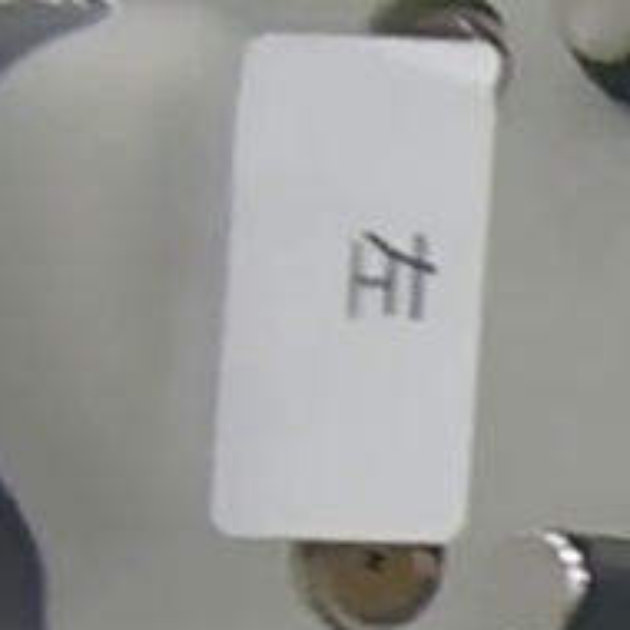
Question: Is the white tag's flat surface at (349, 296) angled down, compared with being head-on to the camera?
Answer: nope

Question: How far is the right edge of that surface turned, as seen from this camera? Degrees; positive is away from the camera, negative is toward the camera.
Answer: -42

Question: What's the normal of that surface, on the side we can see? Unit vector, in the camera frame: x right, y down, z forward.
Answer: [-0.64, -0.33, -0.69]

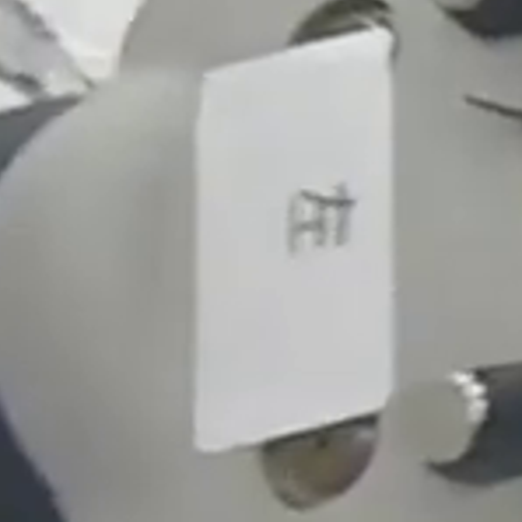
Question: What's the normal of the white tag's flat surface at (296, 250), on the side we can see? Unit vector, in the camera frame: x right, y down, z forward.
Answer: [-0.72, -0.27, -0.64]

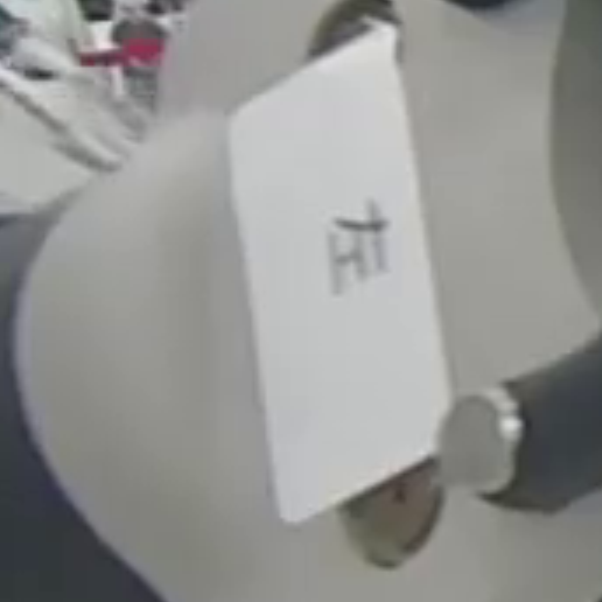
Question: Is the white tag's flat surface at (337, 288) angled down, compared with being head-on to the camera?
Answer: nope

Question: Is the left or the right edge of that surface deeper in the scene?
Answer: the left edge

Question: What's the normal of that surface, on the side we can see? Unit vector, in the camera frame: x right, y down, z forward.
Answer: [-0.86, -0.17, -0.48]

